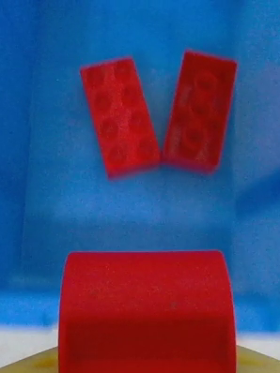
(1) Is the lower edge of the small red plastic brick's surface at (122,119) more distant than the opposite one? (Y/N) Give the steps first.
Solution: Normal (right, down, forward): x=0.00, y=-0.15, z=-0.99
Result: N
